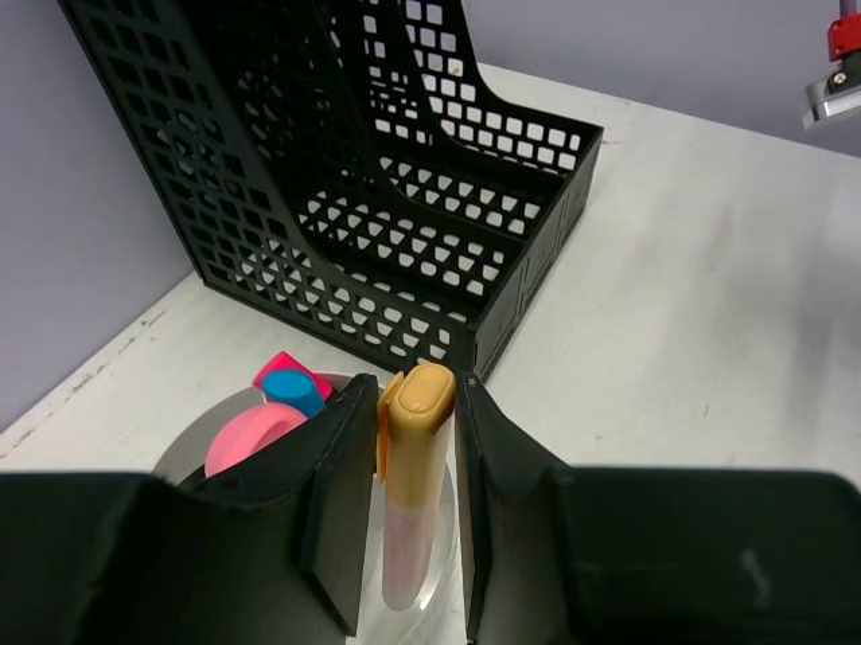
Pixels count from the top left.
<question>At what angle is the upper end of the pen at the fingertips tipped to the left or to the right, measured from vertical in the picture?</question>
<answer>6 degrees right.</answer>
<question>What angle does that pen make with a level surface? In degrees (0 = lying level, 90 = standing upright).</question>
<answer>78 degrees.</answer>
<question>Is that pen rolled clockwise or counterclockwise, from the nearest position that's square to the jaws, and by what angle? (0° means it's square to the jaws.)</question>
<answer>6 degrees CW.</answer>
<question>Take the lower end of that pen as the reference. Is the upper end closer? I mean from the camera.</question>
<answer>Yes.</answer>
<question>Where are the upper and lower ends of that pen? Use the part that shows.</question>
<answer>(427, 363) and (400, 610)</answer>
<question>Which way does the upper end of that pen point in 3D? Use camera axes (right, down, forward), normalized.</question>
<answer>[0.08, -0.77, -0.64]</answer>
